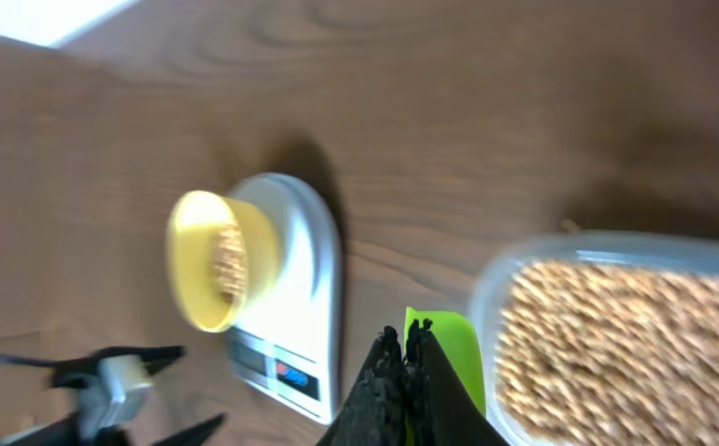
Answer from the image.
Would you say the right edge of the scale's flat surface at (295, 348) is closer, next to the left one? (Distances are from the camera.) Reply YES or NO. YES
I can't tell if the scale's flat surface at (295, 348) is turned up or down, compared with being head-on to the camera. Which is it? down
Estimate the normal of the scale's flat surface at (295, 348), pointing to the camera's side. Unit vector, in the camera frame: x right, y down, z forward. x=-0.64, y=0.10, z=-0.76
